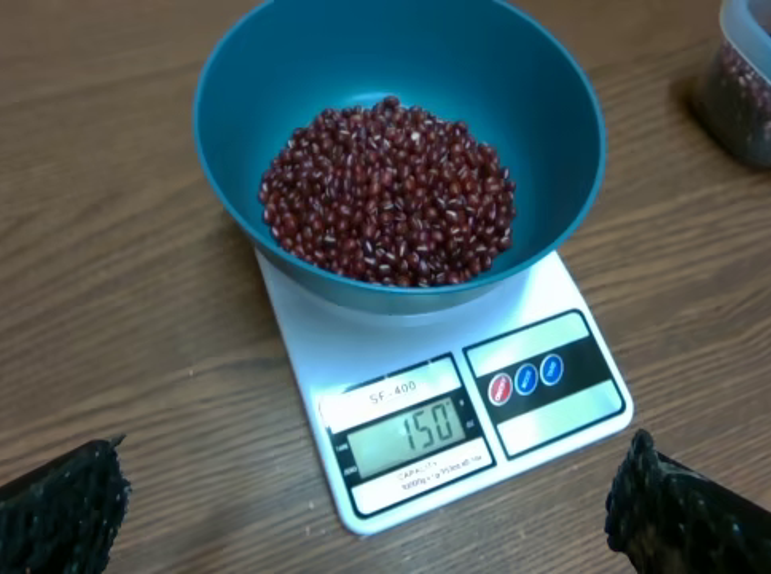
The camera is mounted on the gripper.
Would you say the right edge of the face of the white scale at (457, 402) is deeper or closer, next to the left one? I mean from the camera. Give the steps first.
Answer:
Normal (right, down, forward): x=0.13, y=-0.34, z=-0.93
Result: deeper
